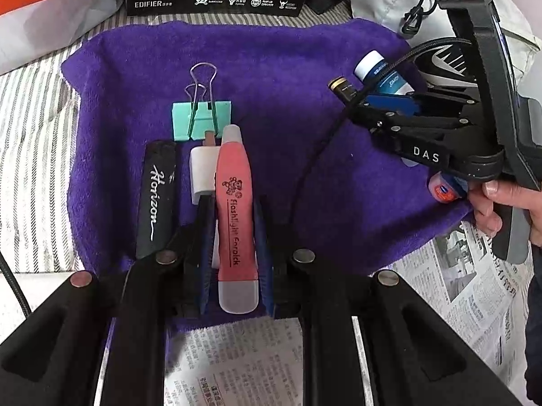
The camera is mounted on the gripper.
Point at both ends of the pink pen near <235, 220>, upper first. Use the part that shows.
<231, 125> and <239, 314>

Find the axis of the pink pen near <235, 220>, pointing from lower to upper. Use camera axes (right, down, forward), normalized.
x=-0.09, y=-0.98, z=0.20

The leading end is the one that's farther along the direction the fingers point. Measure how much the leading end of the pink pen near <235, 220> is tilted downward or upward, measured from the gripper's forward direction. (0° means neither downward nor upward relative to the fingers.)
Up by 48 degrees.

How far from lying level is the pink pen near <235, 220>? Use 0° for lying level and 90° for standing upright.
4 degrees.

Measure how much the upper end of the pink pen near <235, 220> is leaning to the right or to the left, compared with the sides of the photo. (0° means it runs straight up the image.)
Left by 3 degrees.

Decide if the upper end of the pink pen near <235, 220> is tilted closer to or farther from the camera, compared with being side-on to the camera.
Farther.

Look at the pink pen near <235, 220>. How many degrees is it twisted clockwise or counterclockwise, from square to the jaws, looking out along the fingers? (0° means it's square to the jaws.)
CCW by 3 degrees.

